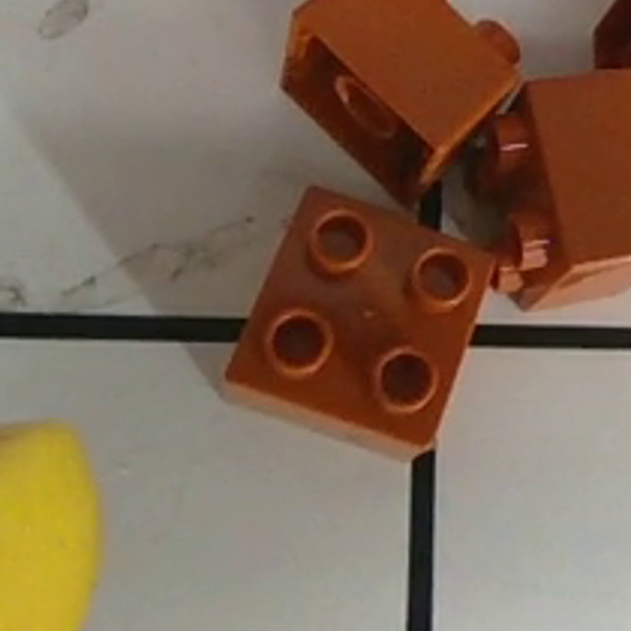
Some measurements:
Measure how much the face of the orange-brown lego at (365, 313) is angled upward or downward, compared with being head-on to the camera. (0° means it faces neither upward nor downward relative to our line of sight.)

up by 13 degrees

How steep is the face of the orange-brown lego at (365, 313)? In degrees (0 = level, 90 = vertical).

1 degree

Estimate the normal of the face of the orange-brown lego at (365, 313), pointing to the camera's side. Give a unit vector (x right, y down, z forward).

(0.07, -0.22, -0.97)

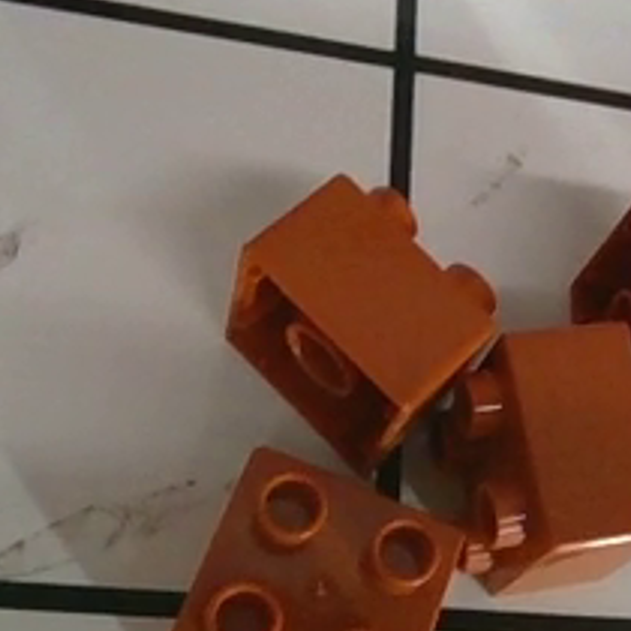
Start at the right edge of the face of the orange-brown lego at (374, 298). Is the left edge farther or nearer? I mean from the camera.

nearer

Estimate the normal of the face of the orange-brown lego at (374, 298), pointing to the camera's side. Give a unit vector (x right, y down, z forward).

(0.09, -0.40, -0.91)

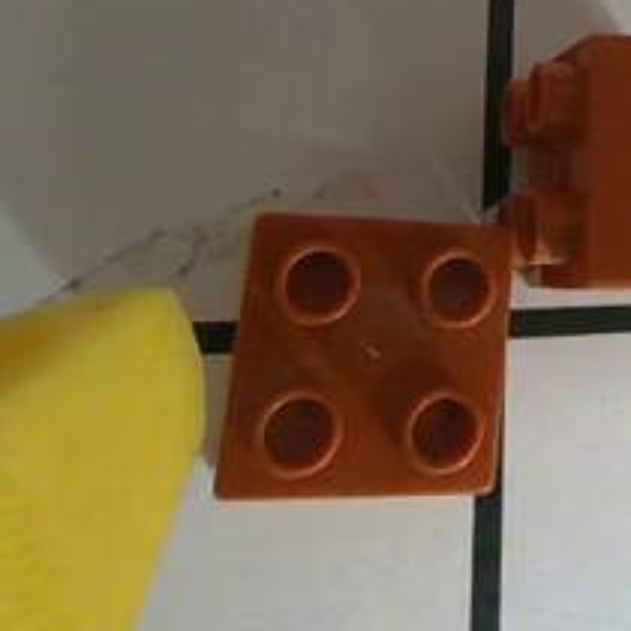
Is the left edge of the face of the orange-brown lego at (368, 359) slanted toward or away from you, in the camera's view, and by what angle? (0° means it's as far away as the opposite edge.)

toward by 5 degrees

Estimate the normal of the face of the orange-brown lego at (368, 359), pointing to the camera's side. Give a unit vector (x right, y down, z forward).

(0.04, 0.04, -1.00)

